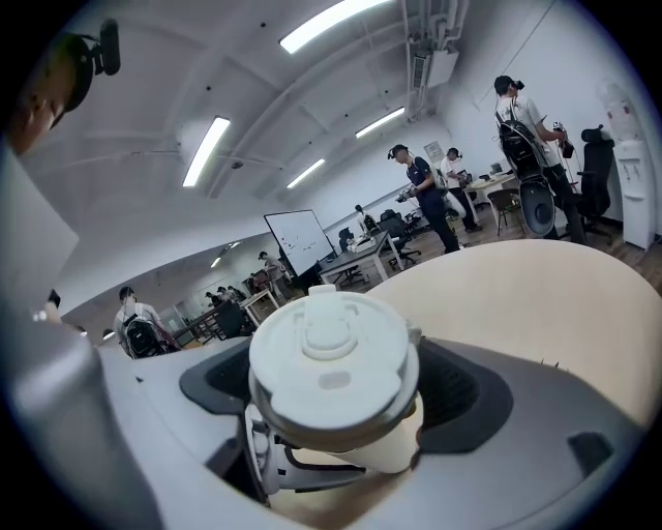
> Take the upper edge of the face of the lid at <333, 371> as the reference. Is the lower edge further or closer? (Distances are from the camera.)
closer
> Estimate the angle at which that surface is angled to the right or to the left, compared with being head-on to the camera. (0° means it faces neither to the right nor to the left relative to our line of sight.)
5 degrees to the left
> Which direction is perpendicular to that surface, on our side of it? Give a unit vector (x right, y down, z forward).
[-0.09, -0.89, -0.44]
